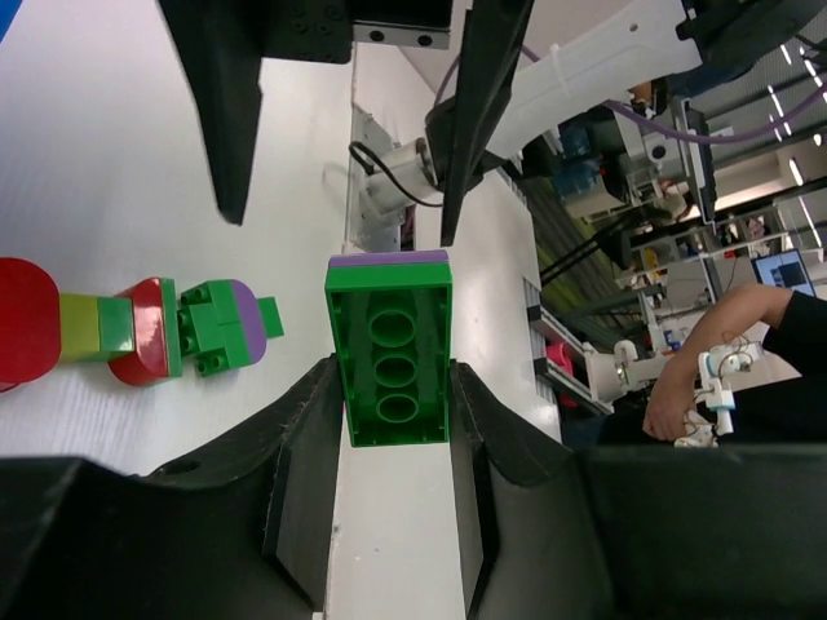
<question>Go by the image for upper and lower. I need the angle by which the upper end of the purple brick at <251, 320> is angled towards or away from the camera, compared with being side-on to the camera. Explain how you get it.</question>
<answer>Ends: upper <240, 279>; lower <262, 361>
Axis, lower to upper (right, down, forward): [-0.27, -0.96, 0.03]
Result: away by 5°</answer>
